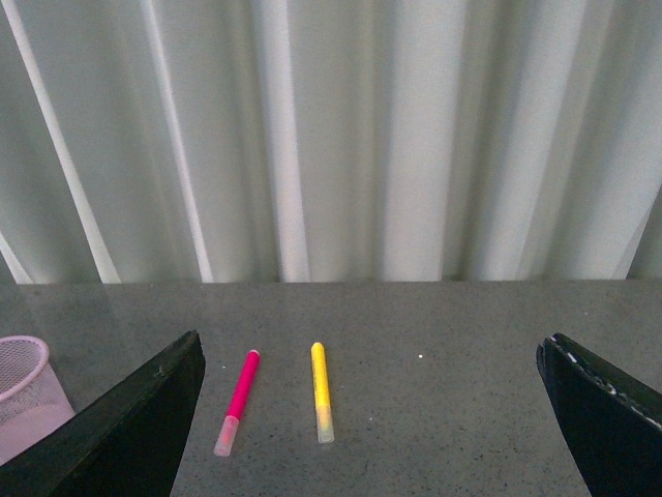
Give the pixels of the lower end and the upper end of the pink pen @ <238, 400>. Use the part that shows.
<220, 456> and <255, 350>
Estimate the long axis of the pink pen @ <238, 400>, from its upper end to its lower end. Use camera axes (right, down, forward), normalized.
x=-0.08, y=0.51, z=-0.85
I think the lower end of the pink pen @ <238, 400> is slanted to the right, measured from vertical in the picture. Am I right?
no
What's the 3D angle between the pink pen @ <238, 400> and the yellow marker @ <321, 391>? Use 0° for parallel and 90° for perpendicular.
11°
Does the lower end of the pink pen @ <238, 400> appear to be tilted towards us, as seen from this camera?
yes
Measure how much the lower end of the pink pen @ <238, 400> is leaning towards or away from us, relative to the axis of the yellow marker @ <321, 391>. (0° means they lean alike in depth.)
3° away
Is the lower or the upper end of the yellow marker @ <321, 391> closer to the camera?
lower
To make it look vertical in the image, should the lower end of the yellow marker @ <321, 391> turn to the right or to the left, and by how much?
turn it 6° left
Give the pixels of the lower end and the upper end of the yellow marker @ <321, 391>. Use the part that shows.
<326, 442> and <316, 343>
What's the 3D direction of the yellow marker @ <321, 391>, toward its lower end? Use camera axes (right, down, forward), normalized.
x=0.10, y=0.51, z=-0.85
